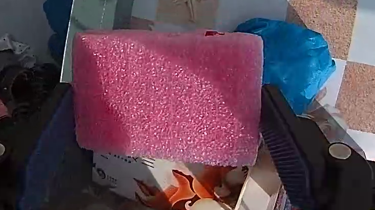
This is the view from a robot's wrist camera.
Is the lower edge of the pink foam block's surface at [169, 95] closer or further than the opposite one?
further
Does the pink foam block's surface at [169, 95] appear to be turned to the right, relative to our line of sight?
no
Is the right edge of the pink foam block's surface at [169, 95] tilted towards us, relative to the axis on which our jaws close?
yes
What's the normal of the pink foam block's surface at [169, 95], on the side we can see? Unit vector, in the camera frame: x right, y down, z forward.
[-0.12, 0.30, -0.94]
